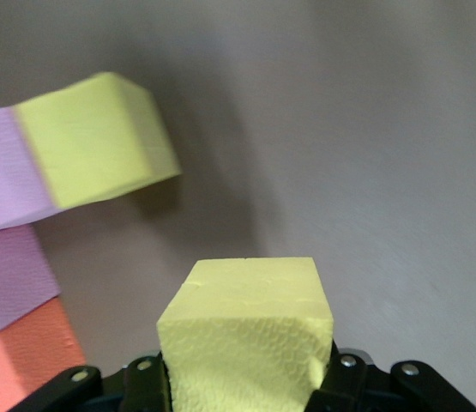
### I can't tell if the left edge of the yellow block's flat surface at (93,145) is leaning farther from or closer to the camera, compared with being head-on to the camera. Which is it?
farther

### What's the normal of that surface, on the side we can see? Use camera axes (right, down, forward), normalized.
x=-0.12, y=0.11, z=-0.99

